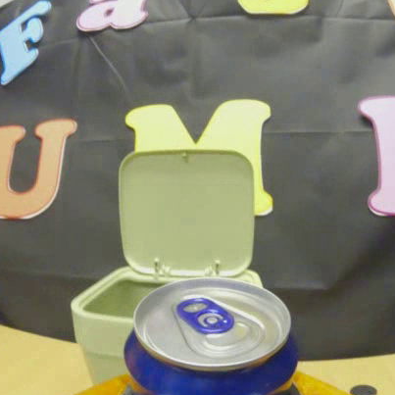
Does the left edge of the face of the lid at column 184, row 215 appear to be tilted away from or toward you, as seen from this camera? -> Away from me
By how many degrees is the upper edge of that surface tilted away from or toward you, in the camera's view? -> Toward me by 8°
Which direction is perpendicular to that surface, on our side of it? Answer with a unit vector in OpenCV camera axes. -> (-0.11, 0.08, -0.99)
